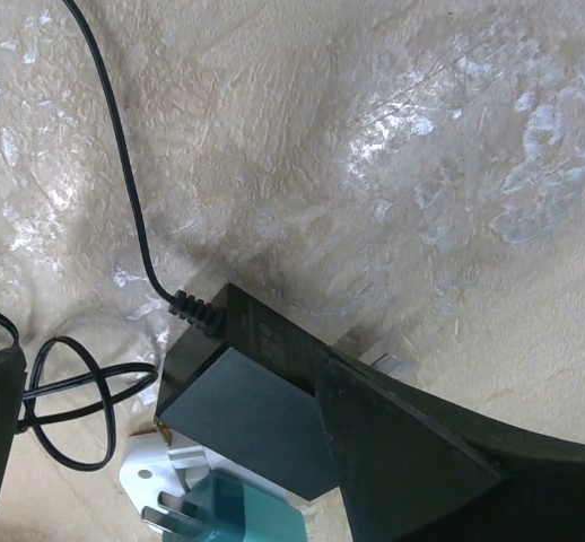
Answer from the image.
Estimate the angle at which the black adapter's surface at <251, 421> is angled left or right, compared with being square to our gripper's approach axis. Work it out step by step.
Normal (right, down, forward): [0.08, 0.53, -0.85]
Fingers: [-0.16, -0.72, 0.68]
Result: Left by 7°.
